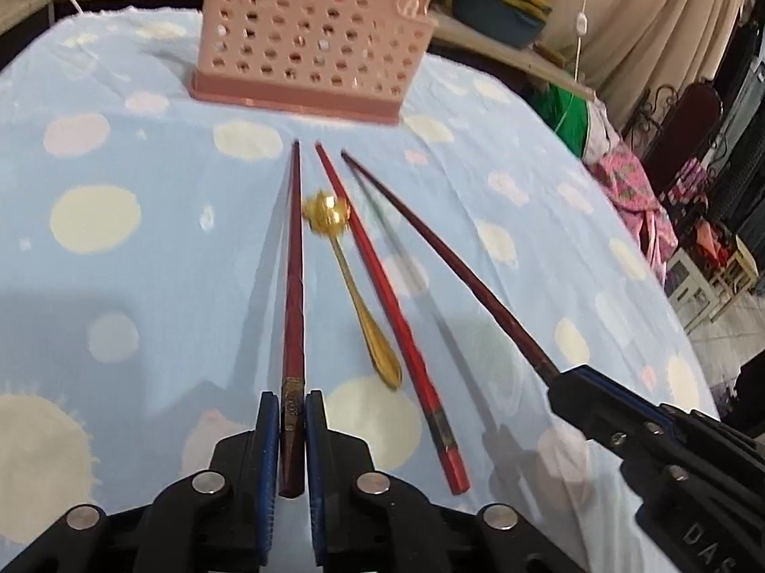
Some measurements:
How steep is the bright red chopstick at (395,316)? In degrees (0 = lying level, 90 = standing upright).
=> 1 degree.
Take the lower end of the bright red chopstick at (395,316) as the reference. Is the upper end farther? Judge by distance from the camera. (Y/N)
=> Y
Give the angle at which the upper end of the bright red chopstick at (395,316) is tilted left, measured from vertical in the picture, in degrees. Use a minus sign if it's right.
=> 23
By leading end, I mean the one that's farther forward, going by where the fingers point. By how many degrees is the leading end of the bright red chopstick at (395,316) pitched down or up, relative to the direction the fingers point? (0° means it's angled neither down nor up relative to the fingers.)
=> Up by 40 degrees.
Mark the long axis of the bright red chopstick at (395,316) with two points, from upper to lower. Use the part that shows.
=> (316,142) and (462,492)
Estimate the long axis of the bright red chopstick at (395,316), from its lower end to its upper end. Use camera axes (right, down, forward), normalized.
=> (-0.34, -0.79, 0.50)
